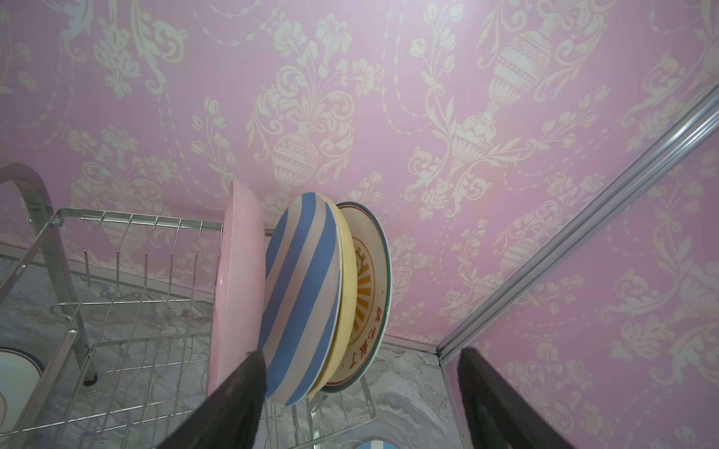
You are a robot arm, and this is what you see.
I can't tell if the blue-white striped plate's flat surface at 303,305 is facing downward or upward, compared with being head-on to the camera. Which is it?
Up
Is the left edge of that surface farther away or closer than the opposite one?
Farther away
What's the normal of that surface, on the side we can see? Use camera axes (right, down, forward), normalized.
(-0.78, -0.23, -0.59)
